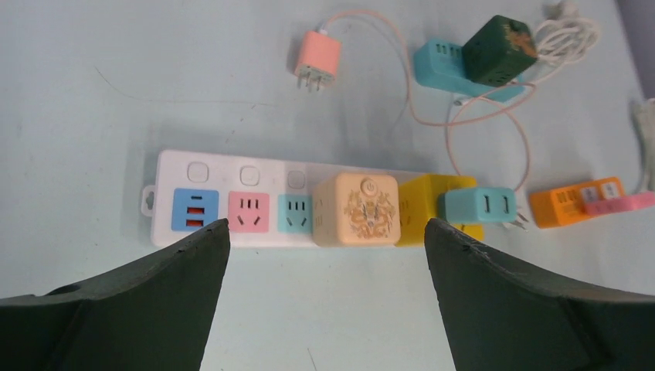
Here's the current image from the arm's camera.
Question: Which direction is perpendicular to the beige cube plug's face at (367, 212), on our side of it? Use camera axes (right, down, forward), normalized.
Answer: [0.34, -0.19, -0.92]

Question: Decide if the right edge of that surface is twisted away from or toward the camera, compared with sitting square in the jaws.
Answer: Away

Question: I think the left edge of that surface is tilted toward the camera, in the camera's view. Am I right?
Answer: Yes

